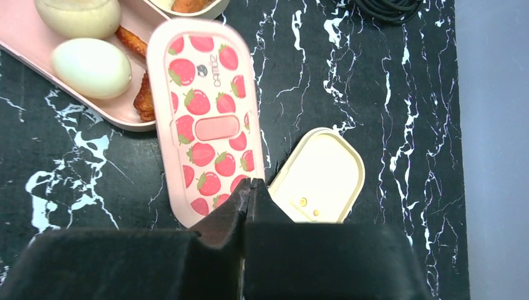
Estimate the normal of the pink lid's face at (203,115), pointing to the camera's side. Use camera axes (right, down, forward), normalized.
x=0.45, y=0.05, z=-0.89
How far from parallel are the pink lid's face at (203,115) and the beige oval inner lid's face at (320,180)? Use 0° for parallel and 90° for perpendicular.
9 deg
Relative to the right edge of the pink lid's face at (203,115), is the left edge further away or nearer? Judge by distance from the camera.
nearer
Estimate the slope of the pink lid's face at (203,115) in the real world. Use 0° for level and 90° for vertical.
11 deg
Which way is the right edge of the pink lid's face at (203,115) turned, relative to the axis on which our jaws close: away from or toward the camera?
away from the camera
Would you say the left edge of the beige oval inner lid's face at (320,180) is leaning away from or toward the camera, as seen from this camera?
toward the camera
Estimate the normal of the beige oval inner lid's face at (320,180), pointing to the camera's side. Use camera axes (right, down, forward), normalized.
x=0.37, y=-0.09, z=-0.92
